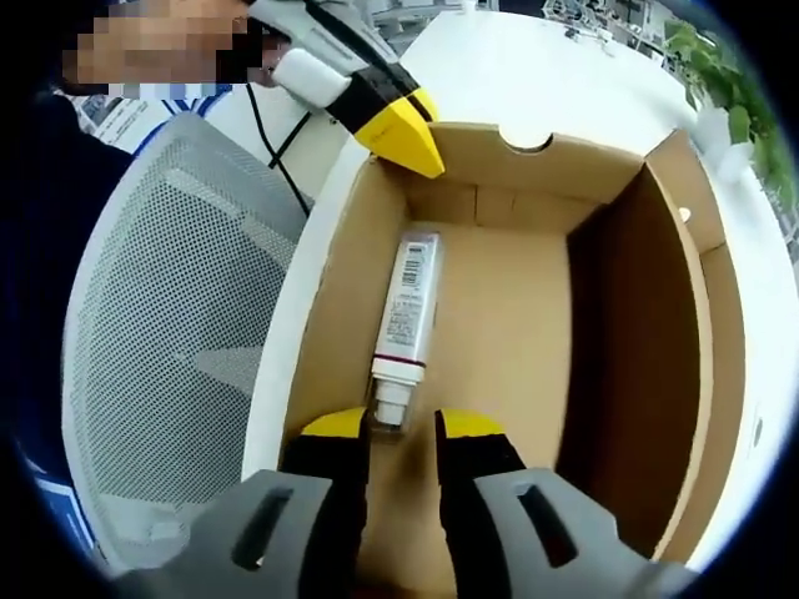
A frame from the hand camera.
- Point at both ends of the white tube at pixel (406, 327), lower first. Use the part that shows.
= (388, 424) and (422, 230)
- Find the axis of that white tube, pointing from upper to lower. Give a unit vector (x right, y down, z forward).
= (-0.17, 0.94, -0.29)
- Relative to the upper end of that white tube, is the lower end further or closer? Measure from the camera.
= closer
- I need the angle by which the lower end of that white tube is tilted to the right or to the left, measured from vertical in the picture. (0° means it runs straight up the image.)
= left by 10°
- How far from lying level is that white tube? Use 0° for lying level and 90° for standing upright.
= 2°
